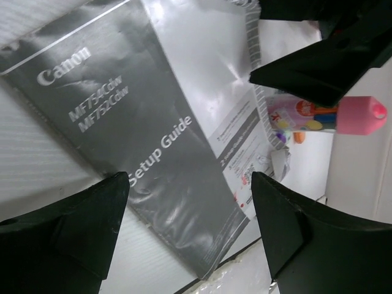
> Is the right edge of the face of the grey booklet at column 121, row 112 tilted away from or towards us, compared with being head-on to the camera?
Away
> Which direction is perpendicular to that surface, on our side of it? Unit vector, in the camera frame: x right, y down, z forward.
(0.73, 0.18, -0.66)
